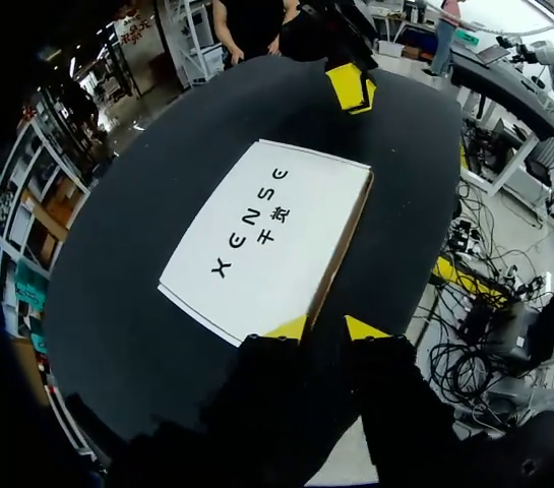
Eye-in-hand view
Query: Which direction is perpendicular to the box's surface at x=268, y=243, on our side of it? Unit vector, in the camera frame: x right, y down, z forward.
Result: x=-0.22, y=-0.40, z=-0.89
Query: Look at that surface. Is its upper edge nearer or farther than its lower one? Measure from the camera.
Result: Farther
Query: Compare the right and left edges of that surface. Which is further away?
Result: The left edge
